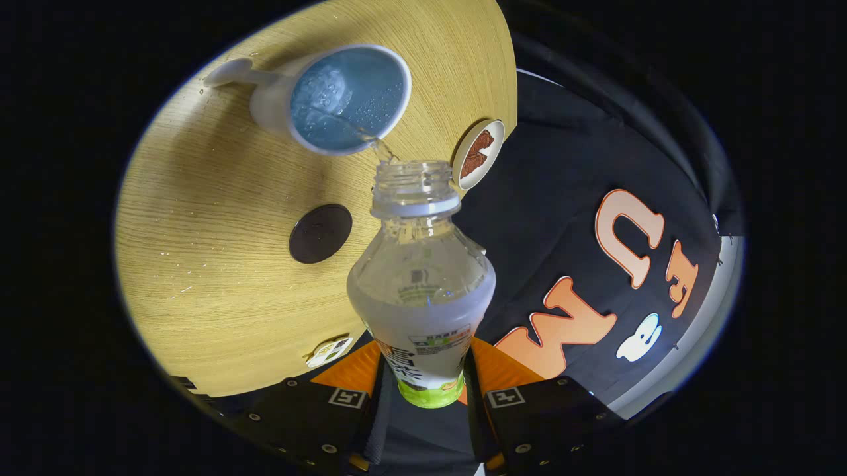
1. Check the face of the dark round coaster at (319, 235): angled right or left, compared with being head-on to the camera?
right
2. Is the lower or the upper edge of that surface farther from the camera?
the lower edge
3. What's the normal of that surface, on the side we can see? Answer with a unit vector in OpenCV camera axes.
[0.71, 0.63, -0.31]
